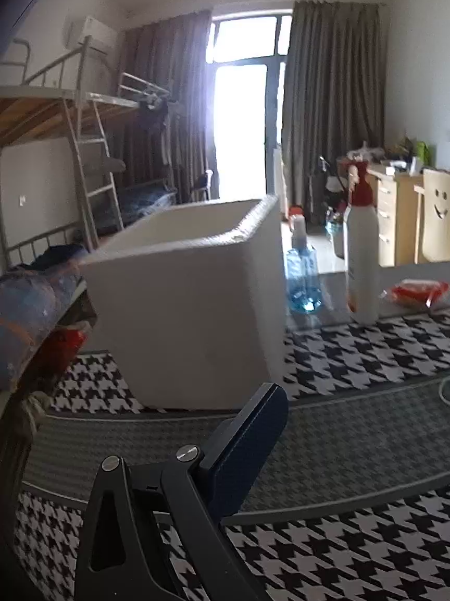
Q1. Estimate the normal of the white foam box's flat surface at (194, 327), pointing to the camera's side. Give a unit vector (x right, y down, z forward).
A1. x=-0.24, y=0.49, z=-0.84

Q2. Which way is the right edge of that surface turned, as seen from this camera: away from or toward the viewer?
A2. Toward the viewer

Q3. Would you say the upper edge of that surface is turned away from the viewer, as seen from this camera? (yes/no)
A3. No

